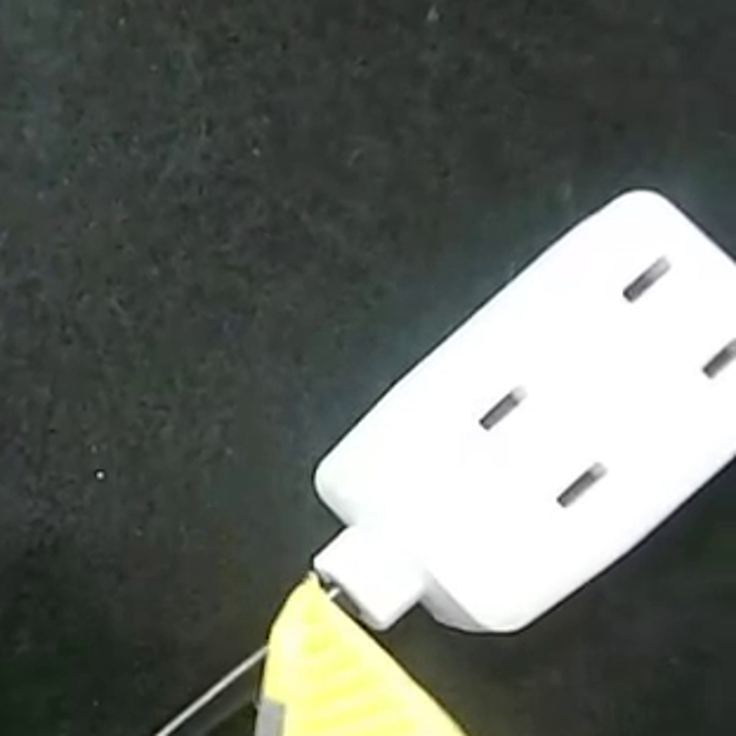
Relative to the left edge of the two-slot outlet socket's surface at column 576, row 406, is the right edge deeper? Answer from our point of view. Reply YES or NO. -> YES
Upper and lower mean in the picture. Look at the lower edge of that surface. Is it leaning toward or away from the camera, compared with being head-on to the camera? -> toward the camera
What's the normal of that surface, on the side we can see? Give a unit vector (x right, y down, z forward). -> [0.20, -0.18, -0.96]
